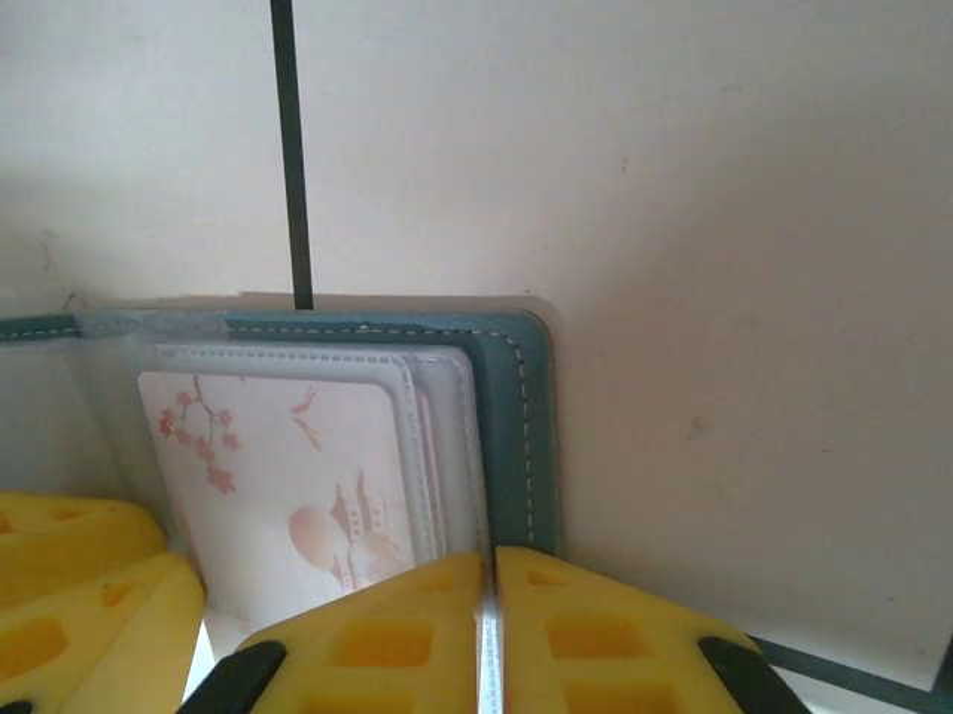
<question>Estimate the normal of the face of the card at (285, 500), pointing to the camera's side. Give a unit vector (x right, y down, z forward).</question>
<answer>[-0.40, 0.28, -0.87]</answer>
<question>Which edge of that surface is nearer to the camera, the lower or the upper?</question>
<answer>upper</answer>
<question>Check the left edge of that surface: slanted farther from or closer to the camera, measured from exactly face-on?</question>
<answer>farther</answer>
